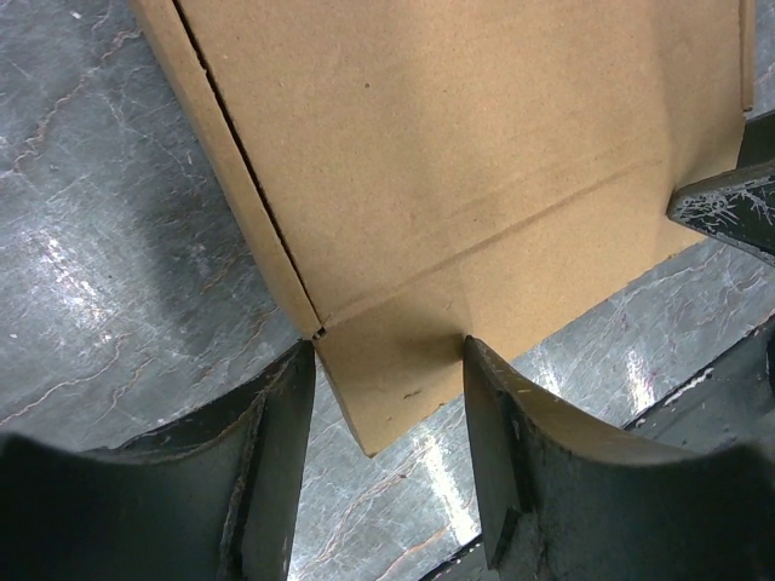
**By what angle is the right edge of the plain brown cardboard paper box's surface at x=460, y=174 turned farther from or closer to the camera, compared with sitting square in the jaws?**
Farther by 25°.

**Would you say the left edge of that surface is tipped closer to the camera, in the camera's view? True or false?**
True.

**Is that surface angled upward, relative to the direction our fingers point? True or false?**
True.

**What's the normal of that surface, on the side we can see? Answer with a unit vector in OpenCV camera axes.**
(0.41, 0.24, -0.88)

